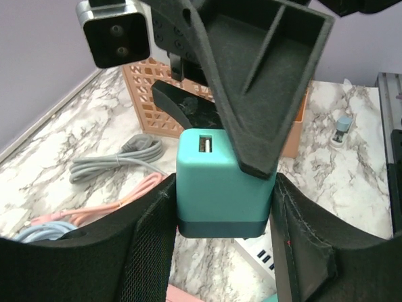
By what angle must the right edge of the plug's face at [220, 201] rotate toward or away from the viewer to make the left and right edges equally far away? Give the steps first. Normal (right, down, forward): [-0.10, 0.55, -0.83]
Result: Turn it away from the viewer by 3 degrees.
